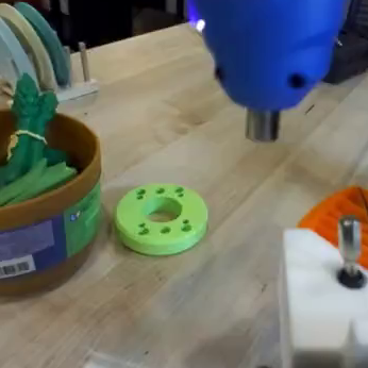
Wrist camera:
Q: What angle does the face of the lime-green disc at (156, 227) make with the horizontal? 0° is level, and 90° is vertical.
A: 1°
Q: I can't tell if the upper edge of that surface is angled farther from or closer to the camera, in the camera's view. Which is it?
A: Farther from the camera
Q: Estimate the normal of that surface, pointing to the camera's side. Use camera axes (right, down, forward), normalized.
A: (0.03, -0.78, -0.62)
